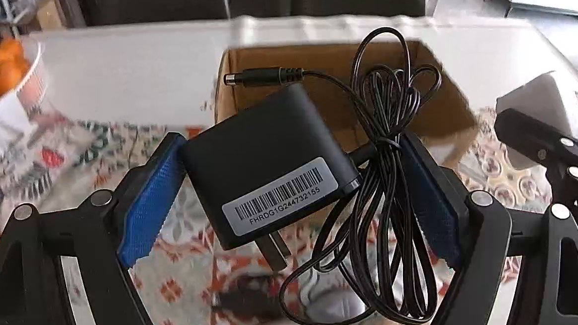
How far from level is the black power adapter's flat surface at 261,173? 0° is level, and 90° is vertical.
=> 32 degrees.
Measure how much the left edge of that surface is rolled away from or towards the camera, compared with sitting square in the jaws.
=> Away by 9 degrees.
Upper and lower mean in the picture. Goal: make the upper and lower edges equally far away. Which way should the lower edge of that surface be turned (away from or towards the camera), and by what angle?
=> 0 degrees.
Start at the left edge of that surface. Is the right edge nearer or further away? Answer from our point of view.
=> Nearer.
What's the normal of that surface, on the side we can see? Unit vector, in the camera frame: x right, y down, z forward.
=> x=-0.14, y=-0.03, z=-0.99
